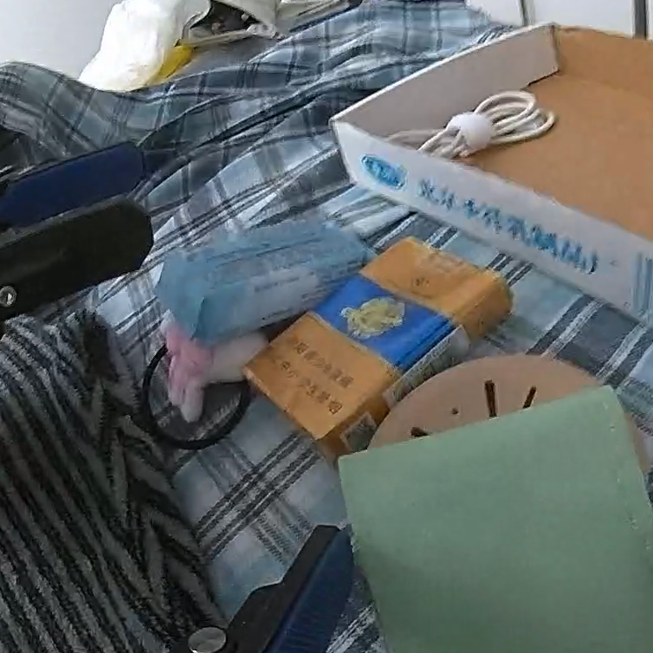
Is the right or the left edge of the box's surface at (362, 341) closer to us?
Right
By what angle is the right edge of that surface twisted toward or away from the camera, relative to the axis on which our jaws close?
6 degrees toward
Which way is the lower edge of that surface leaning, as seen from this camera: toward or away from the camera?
Toward
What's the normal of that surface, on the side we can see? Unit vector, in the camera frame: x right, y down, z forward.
(-0.34, -0.71, -0.62)
